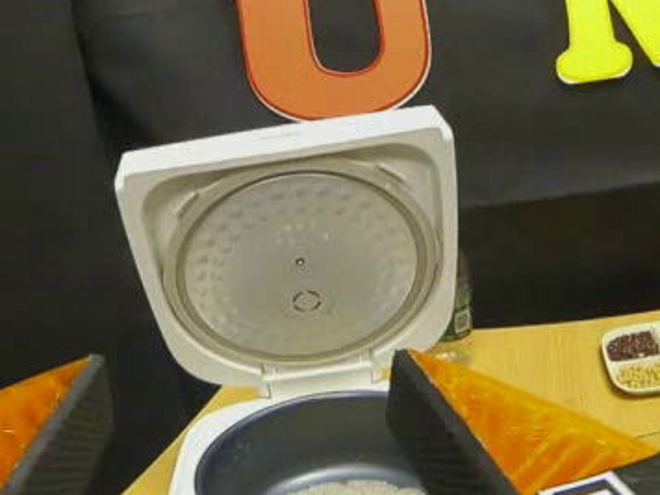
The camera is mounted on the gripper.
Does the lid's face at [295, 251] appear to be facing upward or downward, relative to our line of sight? Downward.
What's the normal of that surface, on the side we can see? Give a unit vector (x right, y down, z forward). x=0.08, y=0.61, z=-0.79
